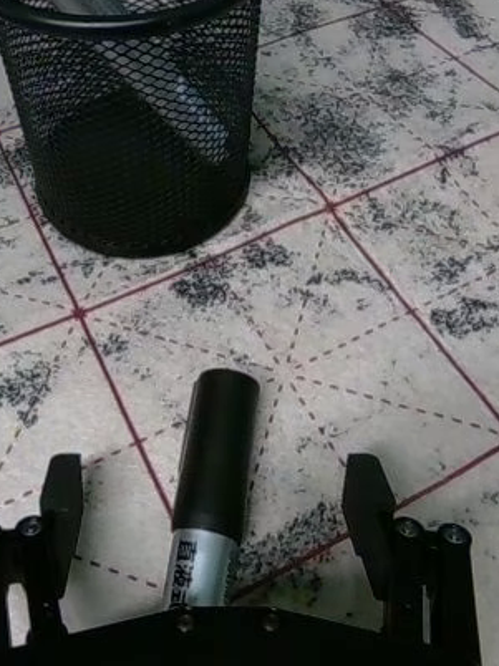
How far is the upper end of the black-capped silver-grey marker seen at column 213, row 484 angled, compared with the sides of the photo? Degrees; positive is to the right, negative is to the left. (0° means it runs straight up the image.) 7
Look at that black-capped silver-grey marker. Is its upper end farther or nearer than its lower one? Farther
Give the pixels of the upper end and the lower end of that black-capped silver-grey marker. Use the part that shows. column 227, row 369 and column 197, row 610
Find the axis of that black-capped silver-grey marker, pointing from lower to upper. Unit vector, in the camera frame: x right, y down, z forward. (0.10, -0.88, 0.46)
